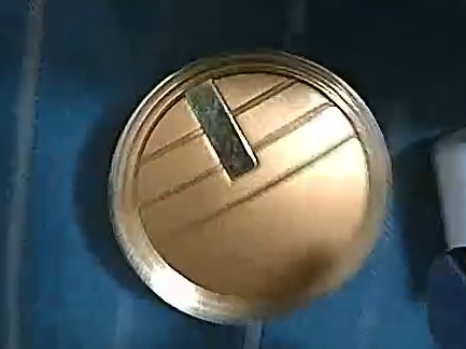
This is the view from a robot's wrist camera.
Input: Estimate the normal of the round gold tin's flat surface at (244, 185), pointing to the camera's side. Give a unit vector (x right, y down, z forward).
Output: x=0.04, y=0.14, z=-0.99
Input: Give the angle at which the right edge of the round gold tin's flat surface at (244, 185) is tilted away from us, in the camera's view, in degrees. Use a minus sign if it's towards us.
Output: 4
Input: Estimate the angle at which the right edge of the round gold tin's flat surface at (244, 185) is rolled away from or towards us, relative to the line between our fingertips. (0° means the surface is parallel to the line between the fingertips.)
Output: towards us by 4 degrees
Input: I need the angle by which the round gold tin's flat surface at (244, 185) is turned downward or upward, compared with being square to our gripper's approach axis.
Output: upward by 18 degrees
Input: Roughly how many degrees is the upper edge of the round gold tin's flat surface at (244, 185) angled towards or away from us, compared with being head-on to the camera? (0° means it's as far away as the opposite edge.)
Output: towards us by 9 degrees
